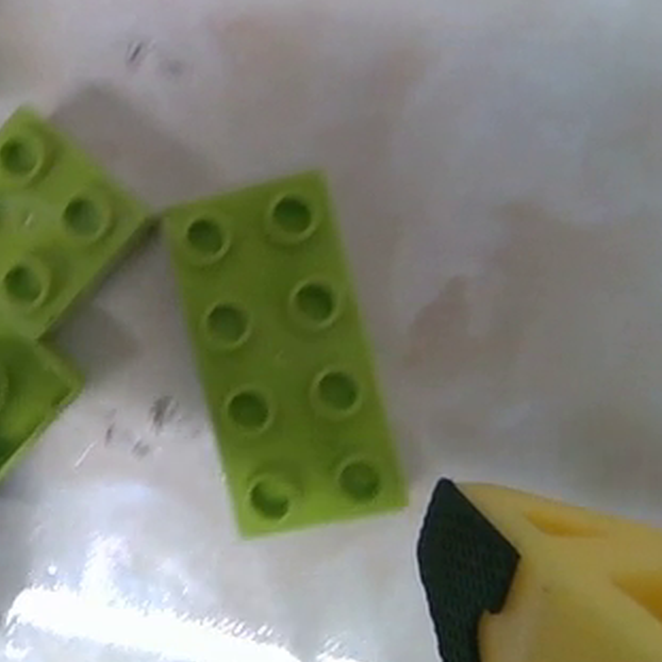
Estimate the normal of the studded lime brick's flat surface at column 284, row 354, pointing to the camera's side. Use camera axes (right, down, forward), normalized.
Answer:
(0.07, 0.08, -0.99)
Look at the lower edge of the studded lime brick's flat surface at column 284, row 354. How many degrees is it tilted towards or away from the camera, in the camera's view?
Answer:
6° away
